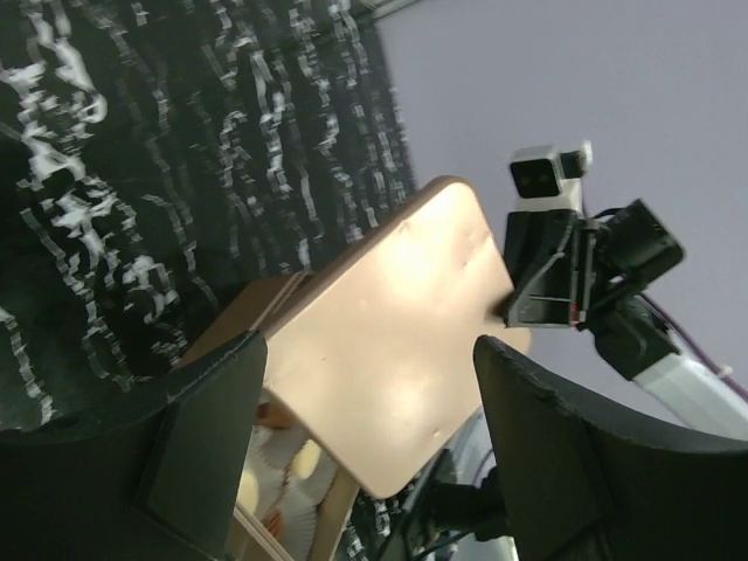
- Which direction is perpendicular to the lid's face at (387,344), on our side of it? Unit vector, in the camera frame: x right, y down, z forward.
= [0.54, 0.27, -0.80]
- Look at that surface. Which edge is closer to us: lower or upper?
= The upper edge.
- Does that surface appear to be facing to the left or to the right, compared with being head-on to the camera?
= To the right.
